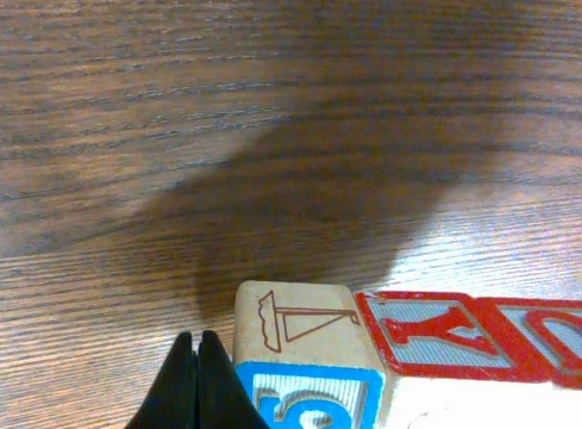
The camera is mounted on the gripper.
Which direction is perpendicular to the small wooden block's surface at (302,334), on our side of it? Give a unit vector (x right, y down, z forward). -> x=0.07, y=-0.90, z=-0.42
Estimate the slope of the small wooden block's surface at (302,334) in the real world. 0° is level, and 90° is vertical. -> 86°
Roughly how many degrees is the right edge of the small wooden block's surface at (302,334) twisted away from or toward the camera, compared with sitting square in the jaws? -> toward the camera by 2°
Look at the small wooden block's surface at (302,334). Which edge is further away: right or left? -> the right edge
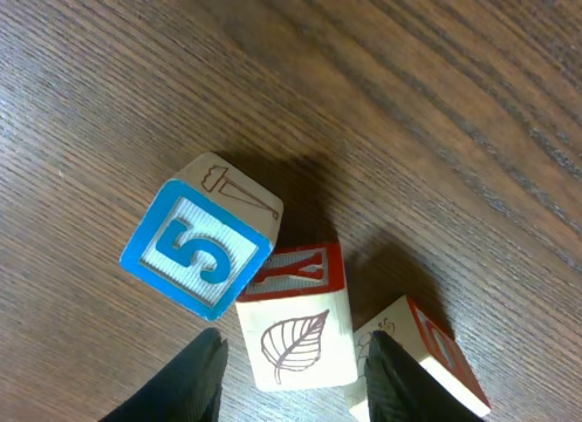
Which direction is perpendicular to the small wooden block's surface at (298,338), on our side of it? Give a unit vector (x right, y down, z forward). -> x=-0.03, y=0.34, z=-0.94
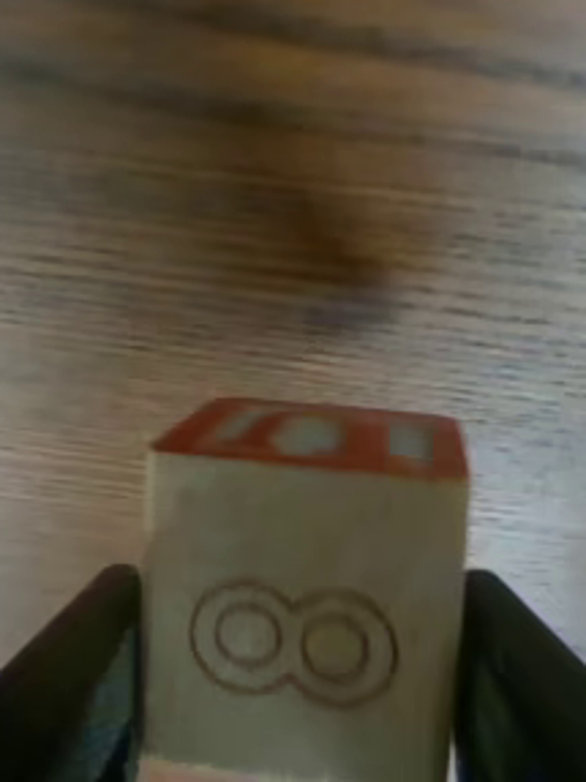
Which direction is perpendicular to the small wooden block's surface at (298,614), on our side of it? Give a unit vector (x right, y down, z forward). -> x=-0.16, y=0.15, z=-0.98
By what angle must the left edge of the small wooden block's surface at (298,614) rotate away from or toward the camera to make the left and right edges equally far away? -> turn it toward the camera by 9°
